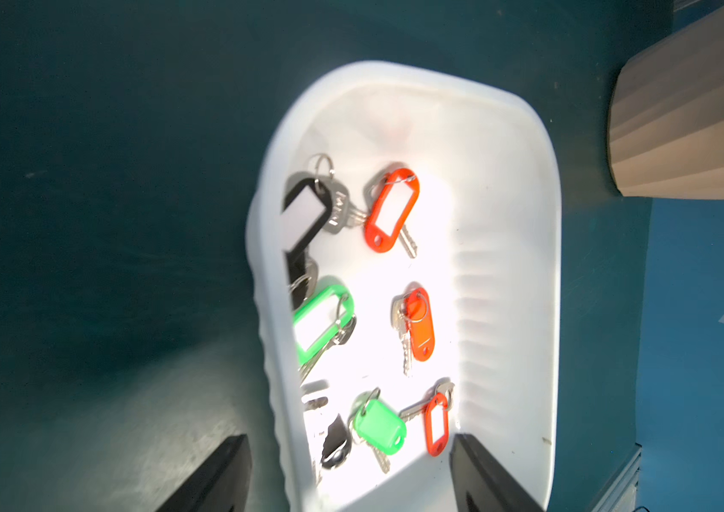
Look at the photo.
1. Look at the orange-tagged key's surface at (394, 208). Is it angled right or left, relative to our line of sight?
right
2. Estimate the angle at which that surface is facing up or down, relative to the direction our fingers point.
up by 17 deg
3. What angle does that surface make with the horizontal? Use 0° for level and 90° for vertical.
2 deg
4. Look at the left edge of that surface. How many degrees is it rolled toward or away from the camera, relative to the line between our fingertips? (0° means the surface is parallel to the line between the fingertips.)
toward the camera by 32 deg
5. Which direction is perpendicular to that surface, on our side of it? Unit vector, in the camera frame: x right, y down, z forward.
(0.56, 0.11, -0.82)
